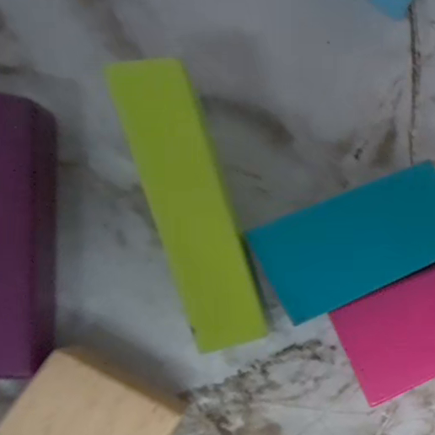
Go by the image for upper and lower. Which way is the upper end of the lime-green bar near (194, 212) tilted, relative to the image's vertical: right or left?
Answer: left
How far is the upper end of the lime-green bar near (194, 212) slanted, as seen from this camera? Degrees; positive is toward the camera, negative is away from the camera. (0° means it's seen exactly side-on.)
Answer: -6
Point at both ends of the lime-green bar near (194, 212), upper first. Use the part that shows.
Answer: (145, 59) and (237, 344)
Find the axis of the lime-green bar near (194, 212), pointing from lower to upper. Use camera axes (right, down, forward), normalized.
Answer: [-0.23, -0.97, 0.09]
